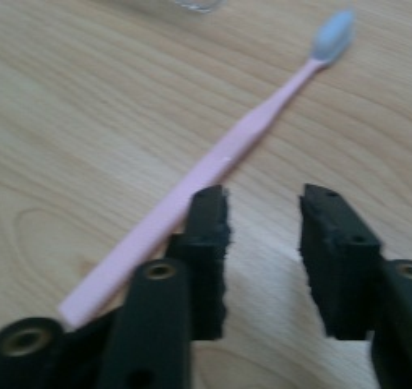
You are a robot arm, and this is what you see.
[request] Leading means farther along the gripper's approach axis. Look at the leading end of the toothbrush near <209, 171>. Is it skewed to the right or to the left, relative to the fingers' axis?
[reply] right
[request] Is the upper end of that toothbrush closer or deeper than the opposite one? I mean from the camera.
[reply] deeper
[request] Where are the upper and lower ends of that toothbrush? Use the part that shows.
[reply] <357, 20> and <61, 323>
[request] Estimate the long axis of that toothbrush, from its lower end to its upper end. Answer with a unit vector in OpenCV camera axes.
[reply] (0.67, -0.70, 0.25)
